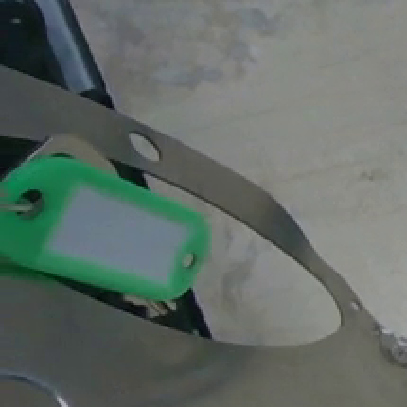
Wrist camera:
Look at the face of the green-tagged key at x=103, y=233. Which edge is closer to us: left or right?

Left.

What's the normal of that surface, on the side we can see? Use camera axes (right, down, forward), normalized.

[0.67, 0.06, -0.74]

